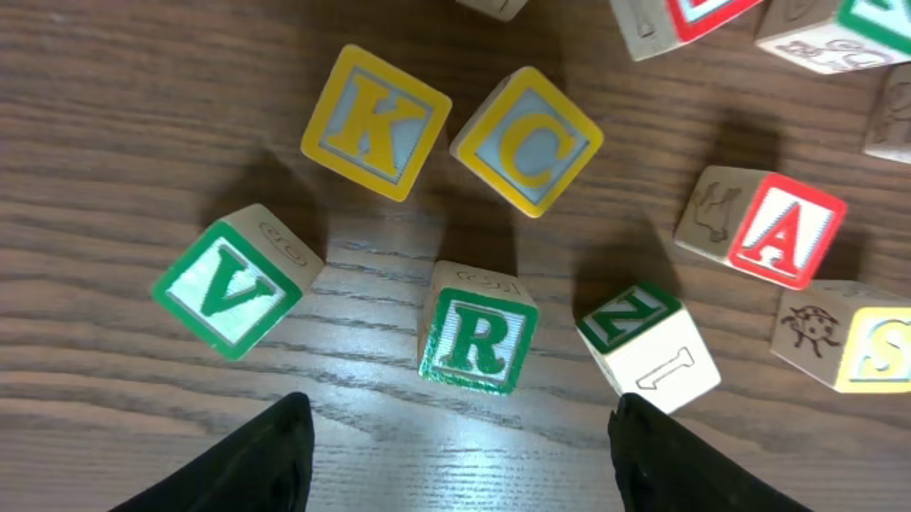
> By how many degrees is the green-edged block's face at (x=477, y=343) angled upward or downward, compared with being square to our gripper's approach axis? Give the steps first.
Normal (right, down, forward): x=0.06, y=0.26, z=-0.97
Fingers: x=0.01, y=-0.44, z=0.90
Result: up by 11°
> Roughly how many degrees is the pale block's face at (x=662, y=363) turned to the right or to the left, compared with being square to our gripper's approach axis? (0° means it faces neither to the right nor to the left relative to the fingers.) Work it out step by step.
Normal (right, down, forward): x=0.05, y=0.26, z=-0.97
Fingers: x=0.01, y=-0.44, z=0.90
Result: right by 4°
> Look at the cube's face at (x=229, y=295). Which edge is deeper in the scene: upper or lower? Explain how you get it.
Normal (right, down, forward): x=0.08, y=0.24, z=-0.97
Result: lower
